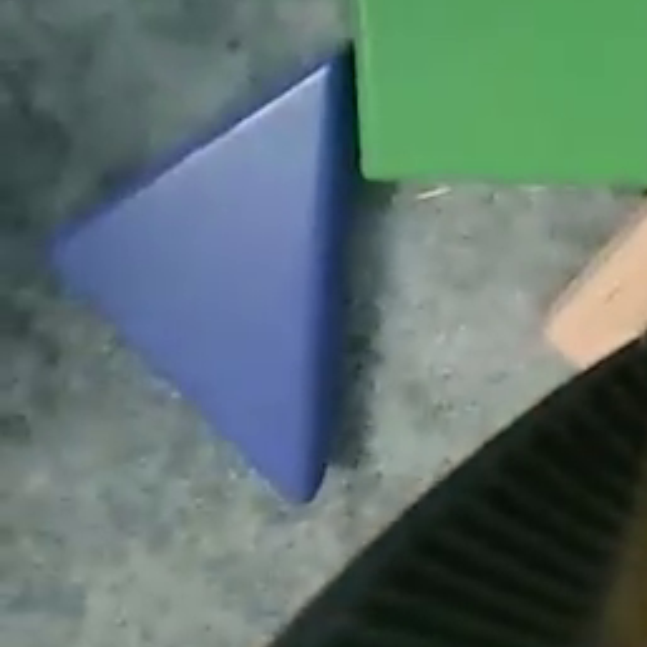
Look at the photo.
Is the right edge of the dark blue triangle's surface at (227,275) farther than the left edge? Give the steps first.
Normal (right, down, forward): x=-0.39, y=0.43, z=-0.81
Result: no
